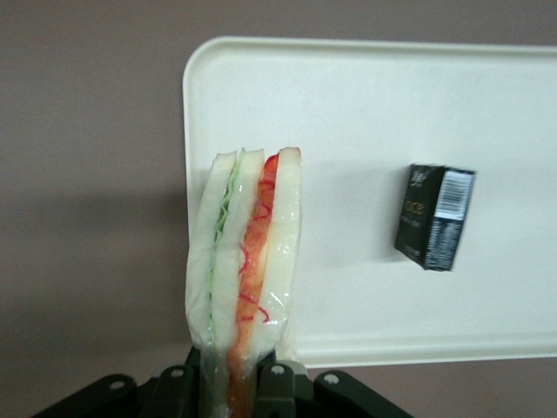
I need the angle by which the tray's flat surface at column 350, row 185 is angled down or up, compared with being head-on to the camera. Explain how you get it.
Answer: Normal (right, down, forward): x=0.07, y=0.15, z=-0.99
Result: down by 5°
